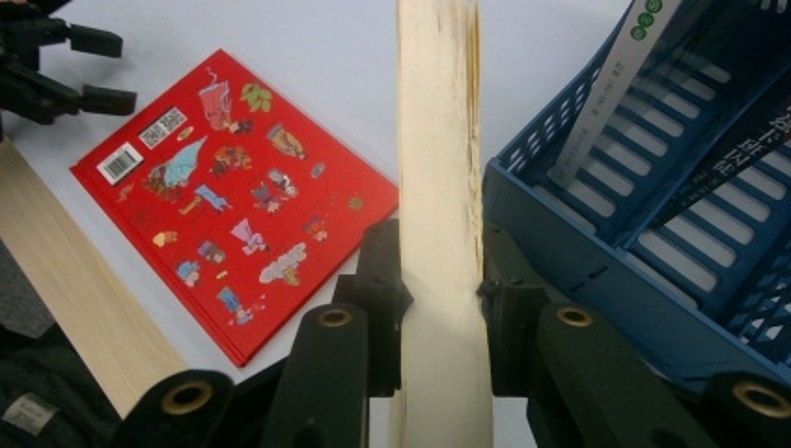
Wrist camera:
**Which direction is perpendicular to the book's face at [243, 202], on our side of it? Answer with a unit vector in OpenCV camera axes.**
x=-0.08, y=-0.35, z=-0.93

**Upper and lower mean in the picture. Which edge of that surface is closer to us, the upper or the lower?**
Lower.

